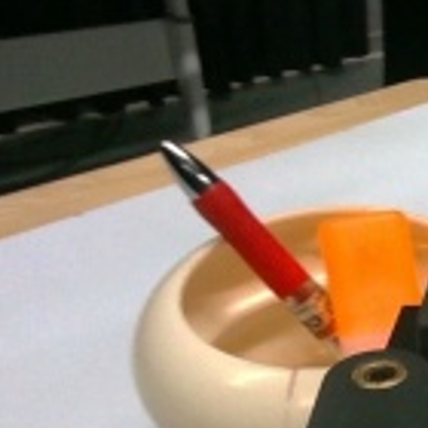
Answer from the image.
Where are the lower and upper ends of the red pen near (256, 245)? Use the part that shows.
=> (342, 339) and (163, 142)
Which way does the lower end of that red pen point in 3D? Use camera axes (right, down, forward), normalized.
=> (0.64, 0.76, 0.13)
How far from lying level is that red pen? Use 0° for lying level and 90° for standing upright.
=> 55 degrees
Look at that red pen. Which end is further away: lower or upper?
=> Lower
